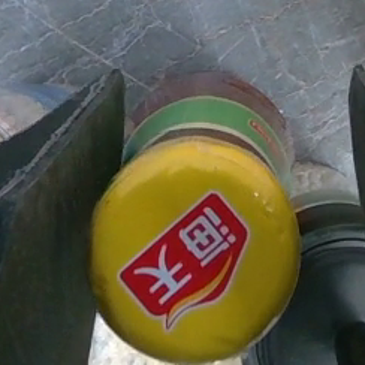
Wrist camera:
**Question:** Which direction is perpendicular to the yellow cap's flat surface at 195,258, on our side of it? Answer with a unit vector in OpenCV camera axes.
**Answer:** x=-0.07, y=0.15, z=-0.99

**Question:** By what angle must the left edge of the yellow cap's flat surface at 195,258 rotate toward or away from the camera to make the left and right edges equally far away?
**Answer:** Turn it 3 degrees toward the camera

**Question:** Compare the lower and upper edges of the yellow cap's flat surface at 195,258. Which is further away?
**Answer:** The lower edge

